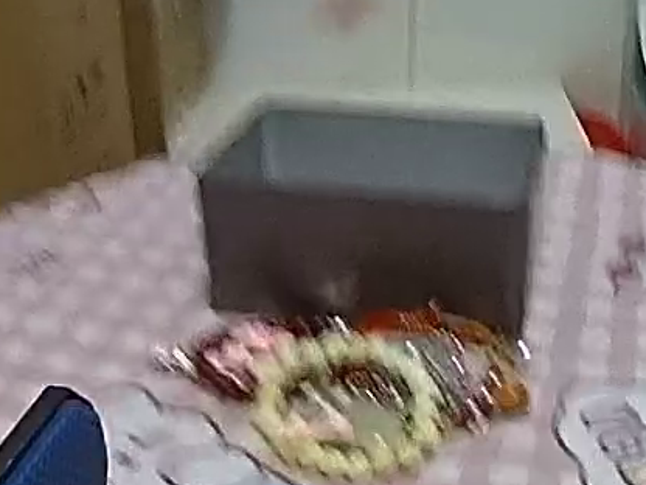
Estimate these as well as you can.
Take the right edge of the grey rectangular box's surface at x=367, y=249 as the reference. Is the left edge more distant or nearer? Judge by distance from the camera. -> more distant
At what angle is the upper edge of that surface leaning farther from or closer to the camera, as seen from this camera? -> 28 degrees closer
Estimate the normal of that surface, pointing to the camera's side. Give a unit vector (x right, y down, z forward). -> (-0.27, 0.45, -0.85)
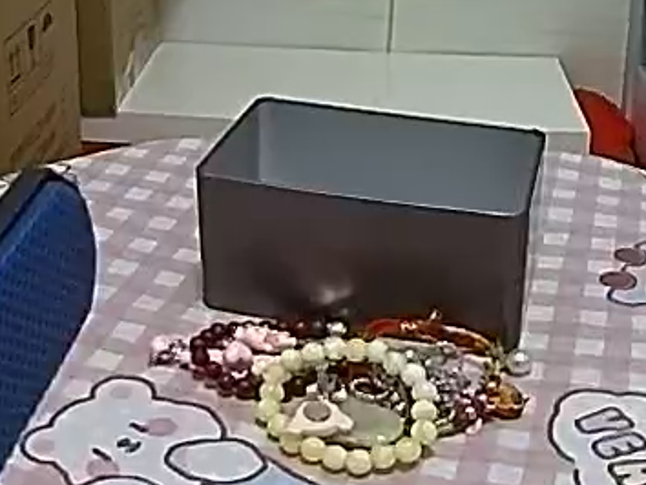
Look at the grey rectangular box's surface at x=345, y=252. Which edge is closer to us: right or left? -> right
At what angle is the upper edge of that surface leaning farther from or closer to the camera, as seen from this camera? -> 28 degrees closer
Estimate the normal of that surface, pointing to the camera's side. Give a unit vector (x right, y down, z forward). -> (-0.25, 0.44, -0.86)
